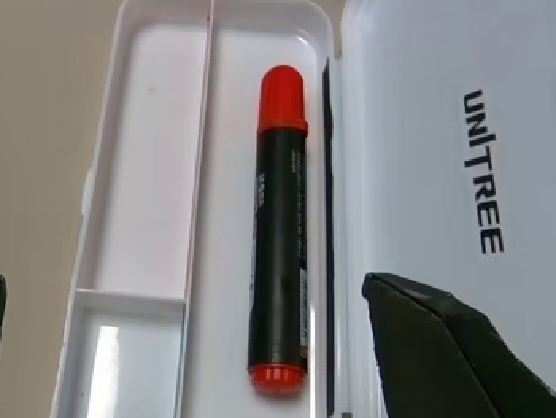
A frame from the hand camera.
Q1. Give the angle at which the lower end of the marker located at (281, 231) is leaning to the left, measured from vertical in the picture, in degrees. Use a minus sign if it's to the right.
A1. 0

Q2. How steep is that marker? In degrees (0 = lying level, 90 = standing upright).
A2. 1°

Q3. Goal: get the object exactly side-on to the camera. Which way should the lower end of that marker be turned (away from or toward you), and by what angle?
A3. Turn it 28° away from me

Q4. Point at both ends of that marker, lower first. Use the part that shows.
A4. (280, 394) and (280, 65)

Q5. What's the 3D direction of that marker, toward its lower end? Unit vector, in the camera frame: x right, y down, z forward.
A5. x=0.01, y=0.88, z=-0.47

